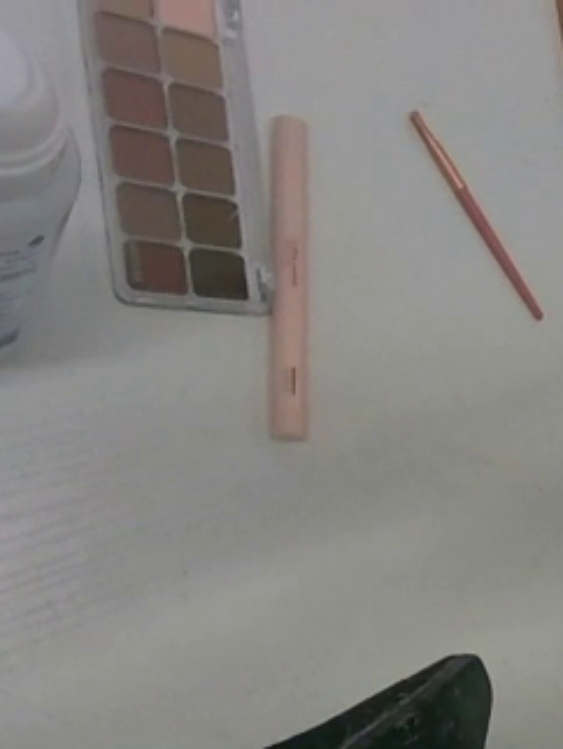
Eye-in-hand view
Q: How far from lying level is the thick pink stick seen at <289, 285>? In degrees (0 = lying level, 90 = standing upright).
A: 0°.
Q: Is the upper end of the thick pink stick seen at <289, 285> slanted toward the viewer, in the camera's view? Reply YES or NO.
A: NO
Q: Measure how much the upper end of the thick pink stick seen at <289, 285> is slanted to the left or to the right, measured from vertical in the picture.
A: Left by 1°.
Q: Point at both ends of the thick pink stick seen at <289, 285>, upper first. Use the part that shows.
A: <288, 117> and <291, 441>
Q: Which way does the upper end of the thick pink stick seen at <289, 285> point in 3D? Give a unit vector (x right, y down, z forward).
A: [0.03, -0.96, 0.28]
